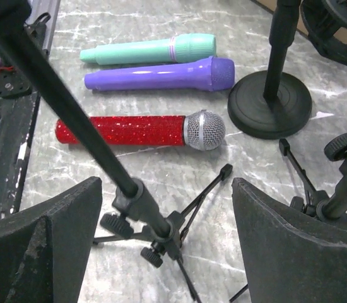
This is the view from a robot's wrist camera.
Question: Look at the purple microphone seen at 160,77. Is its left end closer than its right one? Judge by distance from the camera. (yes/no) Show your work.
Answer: Ends: left 84,82; right 234,72
Axis, right to left (right, down, forward): [-0.95, -0.02, 0.31]
Result: no

